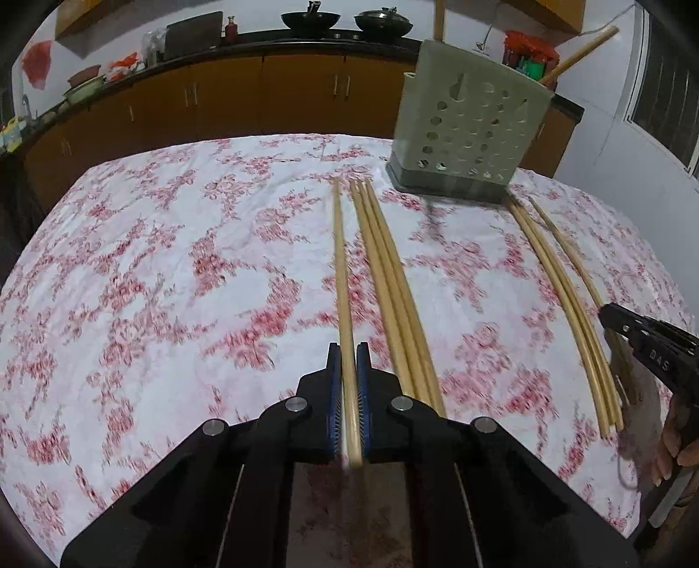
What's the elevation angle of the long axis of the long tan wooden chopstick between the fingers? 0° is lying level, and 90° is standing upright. 1°
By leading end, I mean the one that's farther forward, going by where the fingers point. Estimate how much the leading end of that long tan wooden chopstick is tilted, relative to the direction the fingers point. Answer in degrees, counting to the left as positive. 4
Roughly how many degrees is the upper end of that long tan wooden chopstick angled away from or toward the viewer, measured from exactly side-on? 43° away
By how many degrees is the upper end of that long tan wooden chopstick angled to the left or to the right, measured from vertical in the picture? 4° left
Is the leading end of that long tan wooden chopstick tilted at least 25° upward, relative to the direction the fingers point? yes
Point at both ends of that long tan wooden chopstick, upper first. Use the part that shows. <335, 178> and <355, 467>
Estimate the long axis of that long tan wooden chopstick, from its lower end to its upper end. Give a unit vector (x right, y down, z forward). x=-0.07, y=-0.77, z=0.63
